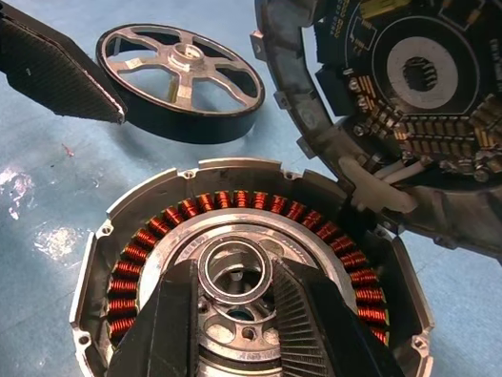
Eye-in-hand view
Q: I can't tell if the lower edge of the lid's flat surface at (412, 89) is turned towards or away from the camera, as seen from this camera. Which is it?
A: Away from the camera.
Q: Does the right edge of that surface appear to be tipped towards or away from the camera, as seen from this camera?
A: Towards the camera.
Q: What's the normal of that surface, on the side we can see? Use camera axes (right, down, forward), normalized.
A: [-0.76, 0.55, -0.34]
